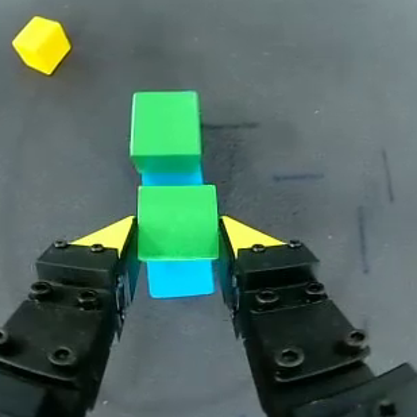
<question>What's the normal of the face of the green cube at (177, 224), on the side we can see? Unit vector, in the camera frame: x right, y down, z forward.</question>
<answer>(0.10, -0.15, -0.98)</answer>
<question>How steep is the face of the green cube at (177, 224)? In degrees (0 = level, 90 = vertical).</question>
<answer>2°</answer>
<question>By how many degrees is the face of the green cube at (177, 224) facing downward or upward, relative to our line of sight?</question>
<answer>5° up</answer>
